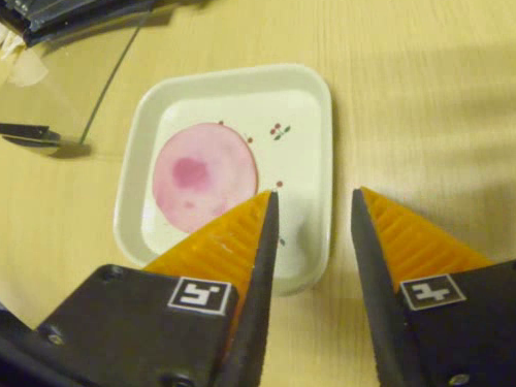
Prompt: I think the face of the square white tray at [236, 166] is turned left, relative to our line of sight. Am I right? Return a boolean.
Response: true

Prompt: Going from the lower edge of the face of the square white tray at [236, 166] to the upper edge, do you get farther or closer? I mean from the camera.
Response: farther

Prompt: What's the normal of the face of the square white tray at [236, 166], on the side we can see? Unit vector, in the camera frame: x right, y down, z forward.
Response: [-0.42, -0.12, -0.90]

